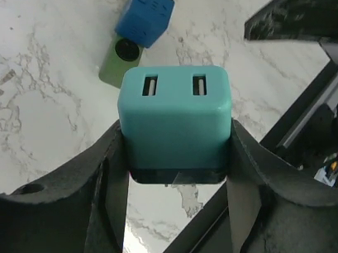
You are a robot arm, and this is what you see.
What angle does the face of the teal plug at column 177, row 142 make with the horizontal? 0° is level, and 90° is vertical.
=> 66 deg
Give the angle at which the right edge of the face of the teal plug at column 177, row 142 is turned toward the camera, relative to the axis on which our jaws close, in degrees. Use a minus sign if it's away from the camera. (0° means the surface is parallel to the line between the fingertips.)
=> 3
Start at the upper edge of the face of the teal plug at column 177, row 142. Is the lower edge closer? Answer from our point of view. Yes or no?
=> No
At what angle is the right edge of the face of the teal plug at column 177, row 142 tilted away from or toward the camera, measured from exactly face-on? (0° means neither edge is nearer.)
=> Toward by 5 deg
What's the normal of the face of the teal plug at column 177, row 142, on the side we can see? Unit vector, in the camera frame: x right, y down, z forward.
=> x=-0.08, y=0.67, z=-0.74
